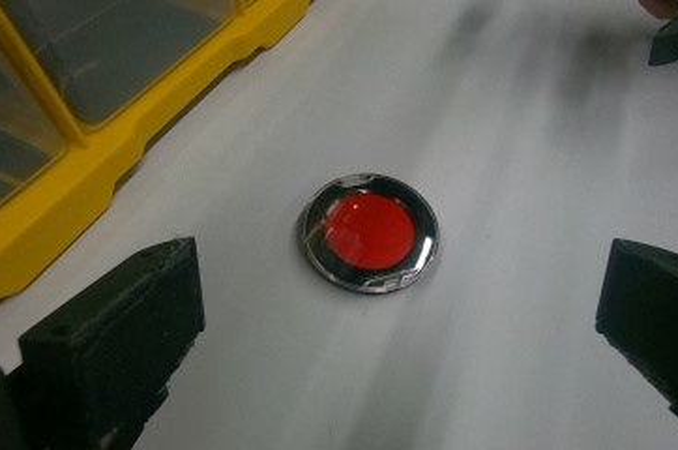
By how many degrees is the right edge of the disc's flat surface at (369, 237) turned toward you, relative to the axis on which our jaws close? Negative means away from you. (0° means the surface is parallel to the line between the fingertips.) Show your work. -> Normal (right, down, forward): x=0.07, y=-0.52, z=-0.85
Line between the fingertips: x=1.00, y=0.00, z=-0.06
Result: -7
